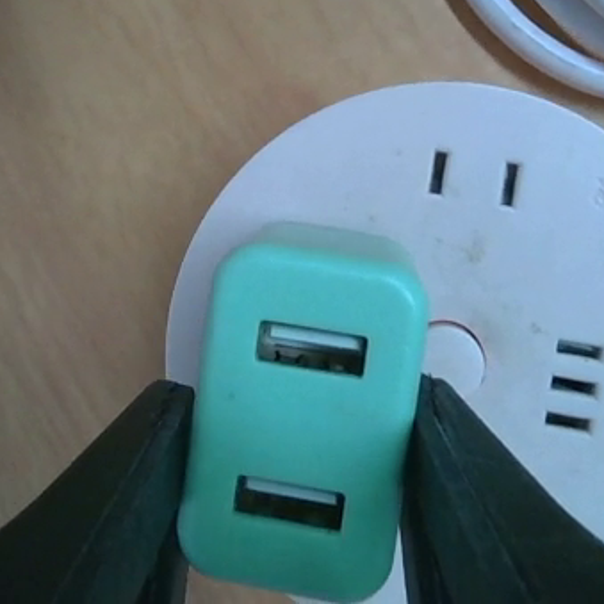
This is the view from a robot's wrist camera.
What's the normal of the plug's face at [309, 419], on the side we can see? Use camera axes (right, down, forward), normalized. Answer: [-0.04, 0.07, -1.00]
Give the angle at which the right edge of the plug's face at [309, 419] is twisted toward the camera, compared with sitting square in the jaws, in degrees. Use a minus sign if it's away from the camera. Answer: 2
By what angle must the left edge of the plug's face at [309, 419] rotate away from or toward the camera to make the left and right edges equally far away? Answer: turn it toward the camera by 2°
